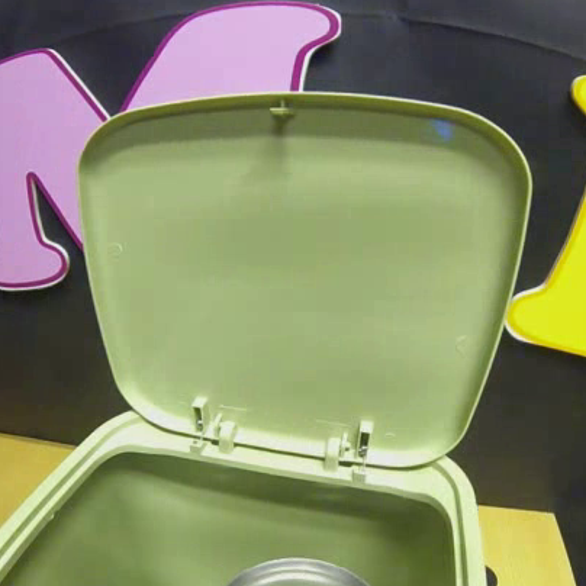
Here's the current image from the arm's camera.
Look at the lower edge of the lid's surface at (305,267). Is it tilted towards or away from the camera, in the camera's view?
Away from the camera
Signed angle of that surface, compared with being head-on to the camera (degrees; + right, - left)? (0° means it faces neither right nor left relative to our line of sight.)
-12
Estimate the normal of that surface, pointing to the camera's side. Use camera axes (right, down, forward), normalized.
(-0.22, 0.34, -0.91)
